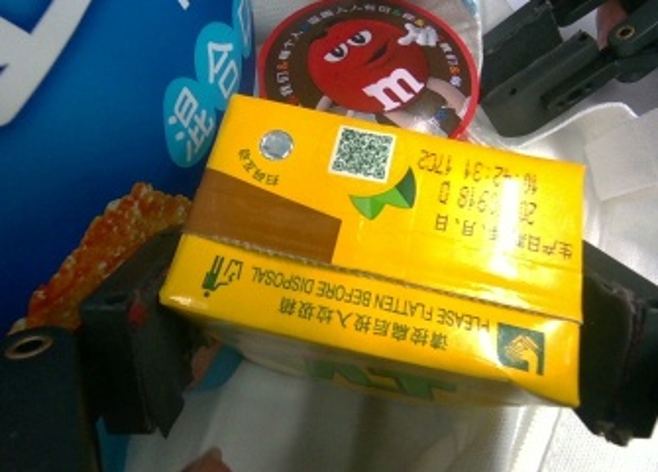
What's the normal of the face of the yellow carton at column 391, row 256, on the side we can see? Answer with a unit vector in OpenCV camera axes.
[-0.02, -0.33, -0.95]
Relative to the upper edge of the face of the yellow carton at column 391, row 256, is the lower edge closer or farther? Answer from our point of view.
closer
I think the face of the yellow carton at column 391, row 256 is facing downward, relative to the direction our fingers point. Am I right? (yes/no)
no
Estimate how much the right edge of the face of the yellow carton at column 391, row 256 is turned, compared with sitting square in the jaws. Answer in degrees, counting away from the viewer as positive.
-2
